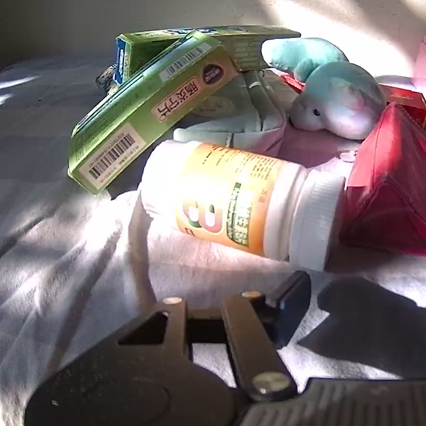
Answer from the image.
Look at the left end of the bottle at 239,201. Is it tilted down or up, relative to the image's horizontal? Up.
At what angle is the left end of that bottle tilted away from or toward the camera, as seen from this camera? 21 degrees away from the camera.
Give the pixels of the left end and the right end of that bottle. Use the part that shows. 144,169 and 337,231
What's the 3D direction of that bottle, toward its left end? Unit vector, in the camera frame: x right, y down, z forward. [-0.88, -0.28, 0.39]
